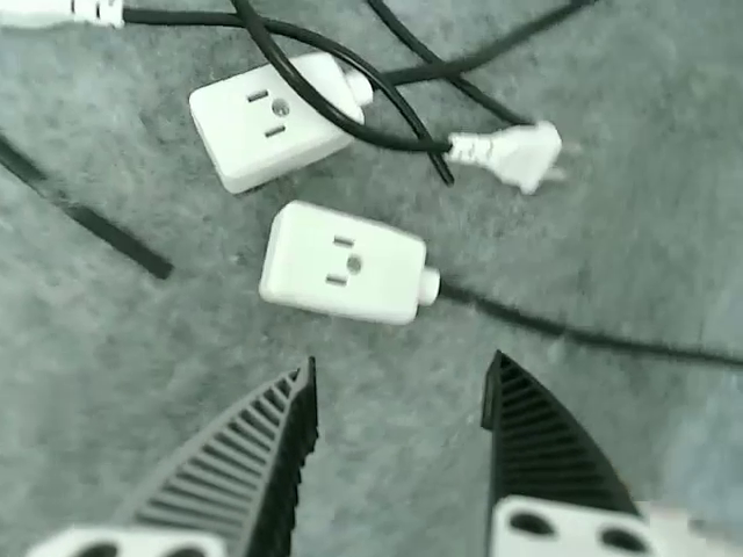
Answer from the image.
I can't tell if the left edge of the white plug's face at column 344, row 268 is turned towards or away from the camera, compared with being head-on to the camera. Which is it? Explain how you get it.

Normal (right, down, forward): (0.36, -0.07, -0.93)
Result: Towards.

